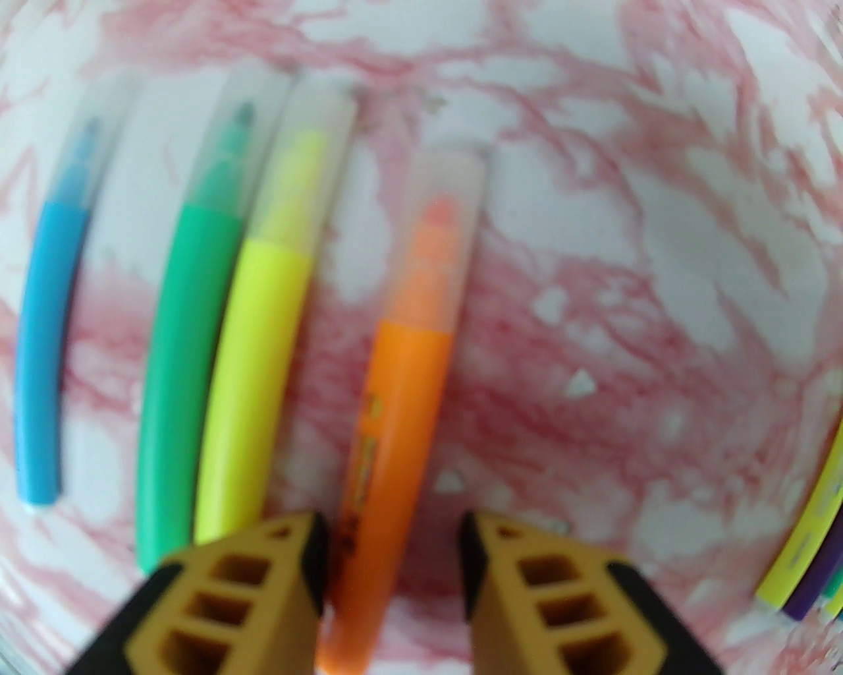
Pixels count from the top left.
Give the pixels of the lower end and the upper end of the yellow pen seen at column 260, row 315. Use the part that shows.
column 224, row 548 and column 326, row 86
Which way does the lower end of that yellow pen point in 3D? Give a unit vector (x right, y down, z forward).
[-0.22, 0.98, -0.01]
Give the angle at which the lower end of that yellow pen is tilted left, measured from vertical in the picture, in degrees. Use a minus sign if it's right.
12
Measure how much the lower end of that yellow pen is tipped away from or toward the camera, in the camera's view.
away from the camera by 2 degrees
